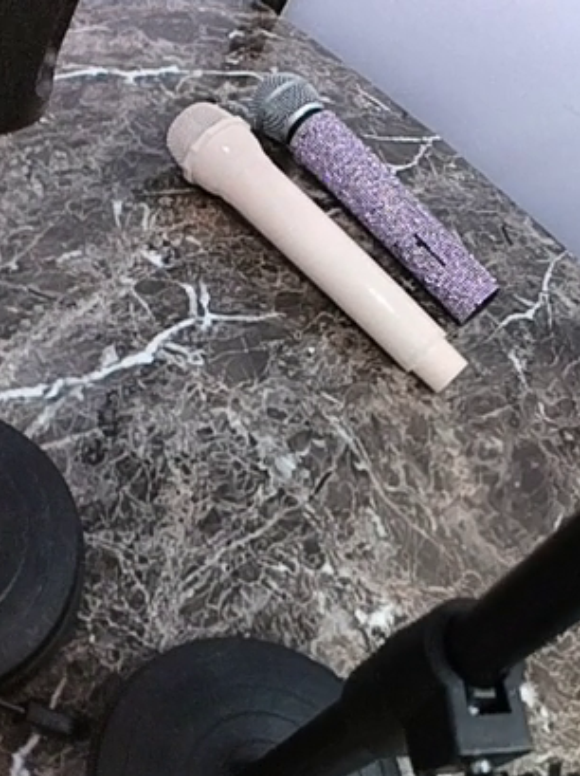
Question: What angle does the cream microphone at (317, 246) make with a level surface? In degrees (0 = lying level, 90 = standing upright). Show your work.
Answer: Ends: right (451, 381); left (181, 114)
Axis, left to right (right, down, forward): x=0.70, y=0.70, z=-0.13
Up: x=0.36, y=-0.61, z=-0.71
Result: 5 degrees

